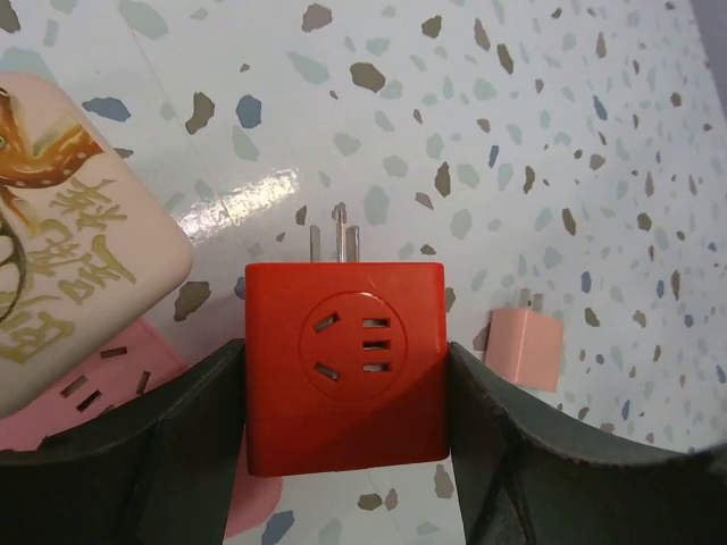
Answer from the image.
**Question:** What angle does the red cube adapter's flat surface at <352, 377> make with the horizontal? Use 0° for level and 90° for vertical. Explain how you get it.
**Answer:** Normal (right, down, forward): x=0.16, y=-0.10, z=-0.98
Up: x=0.48, y=-0.08, z=-0.87
Result: 20°

